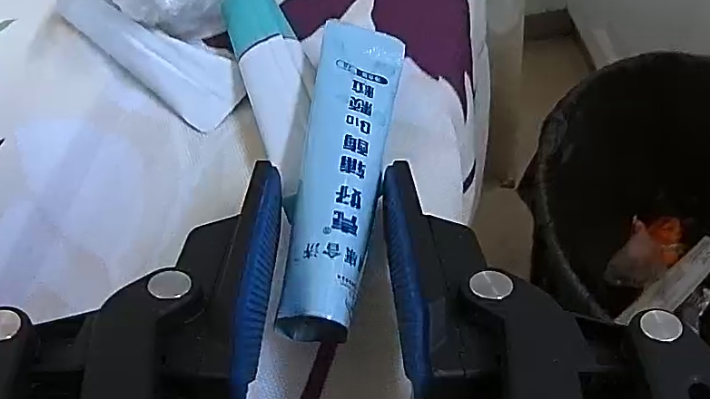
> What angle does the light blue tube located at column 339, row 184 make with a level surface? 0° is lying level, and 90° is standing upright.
8 deg
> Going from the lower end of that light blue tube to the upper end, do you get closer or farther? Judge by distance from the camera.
farther
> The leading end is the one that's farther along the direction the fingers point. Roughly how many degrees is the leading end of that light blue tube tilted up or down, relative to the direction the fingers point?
up by 36 deg
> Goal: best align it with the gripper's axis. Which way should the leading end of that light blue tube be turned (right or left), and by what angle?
turn it left by 10 deg
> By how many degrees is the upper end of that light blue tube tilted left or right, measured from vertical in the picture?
right by 9 deg
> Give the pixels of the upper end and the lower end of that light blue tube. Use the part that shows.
column 364, row 25 and column 314, row 342
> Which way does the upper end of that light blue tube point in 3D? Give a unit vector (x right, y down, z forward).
[0.13, -0.91, 0.39]
